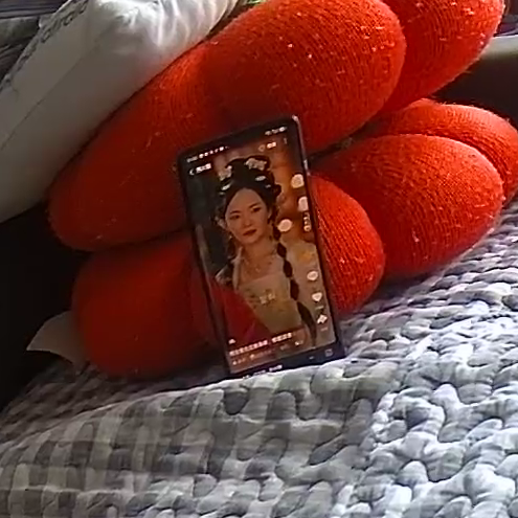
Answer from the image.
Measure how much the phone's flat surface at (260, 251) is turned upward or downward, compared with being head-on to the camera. Down by 6°
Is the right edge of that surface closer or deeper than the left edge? Closer
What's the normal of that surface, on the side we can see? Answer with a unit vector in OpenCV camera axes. (-0.18, 0.11, -0.98)
